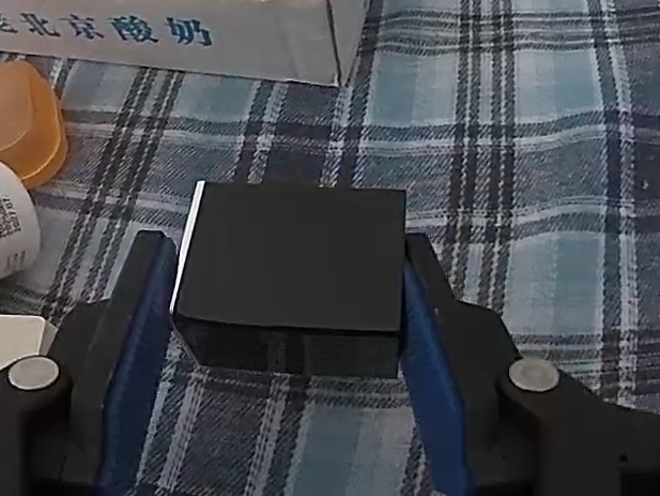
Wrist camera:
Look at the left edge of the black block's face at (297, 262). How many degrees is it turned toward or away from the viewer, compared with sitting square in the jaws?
5 deg away

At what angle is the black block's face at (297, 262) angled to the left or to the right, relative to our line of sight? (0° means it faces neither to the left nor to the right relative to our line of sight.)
3 deg left

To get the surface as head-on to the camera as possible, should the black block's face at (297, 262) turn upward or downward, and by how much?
turn it 26 deg down

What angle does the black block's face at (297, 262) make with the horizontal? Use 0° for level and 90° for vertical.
8 deg

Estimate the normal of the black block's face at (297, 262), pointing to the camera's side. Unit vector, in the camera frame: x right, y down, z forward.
[-0.01, -0.46, -0.89]

